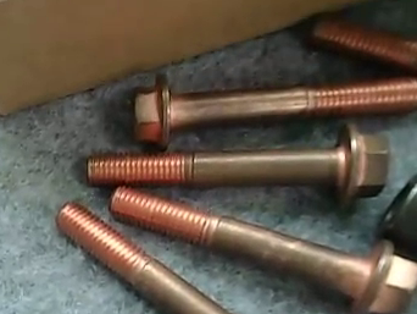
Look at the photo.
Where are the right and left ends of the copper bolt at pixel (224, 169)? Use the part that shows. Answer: (387, 165) and (87, 173)
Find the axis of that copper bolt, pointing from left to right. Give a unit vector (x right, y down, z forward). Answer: (1.00, 0.00, -0.01)
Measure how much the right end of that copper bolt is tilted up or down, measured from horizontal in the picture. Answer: up by 1 degree
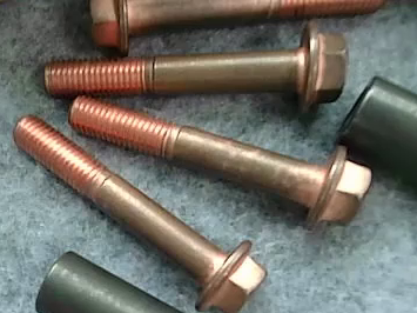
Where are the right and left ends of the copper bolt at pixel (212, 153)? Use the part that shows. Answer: (362, 202) and (71, 107)
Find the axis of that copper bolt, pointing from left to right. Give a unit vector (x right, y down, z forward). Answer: (0.93, 0.32, -0.16)
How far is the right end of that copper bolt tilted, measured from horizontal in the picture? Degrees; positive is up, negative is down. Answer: -18
